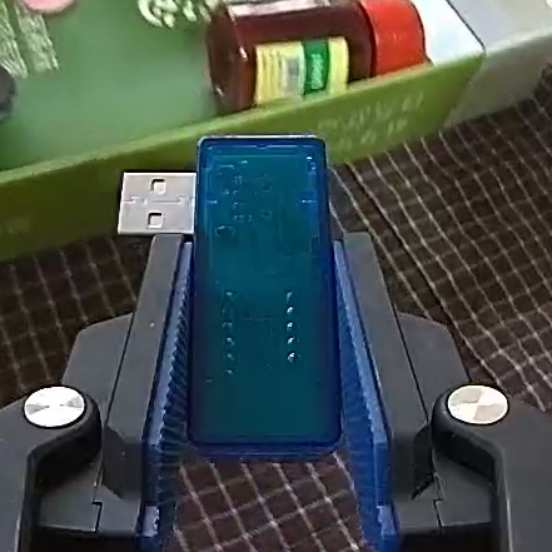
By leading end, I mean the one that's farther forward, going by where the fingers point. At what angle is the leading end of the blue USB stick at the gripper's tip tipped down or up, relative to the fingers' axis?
up by 45°
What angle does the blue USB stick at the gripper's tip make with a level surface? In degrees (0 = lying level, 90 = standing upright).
13°
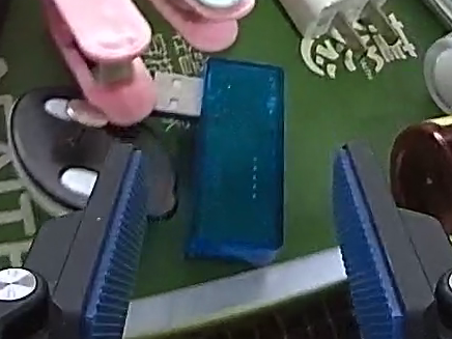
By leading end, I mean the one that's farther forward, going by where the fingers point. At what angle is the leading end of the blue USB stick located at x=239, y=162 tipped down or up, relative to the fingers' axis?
up by 35°
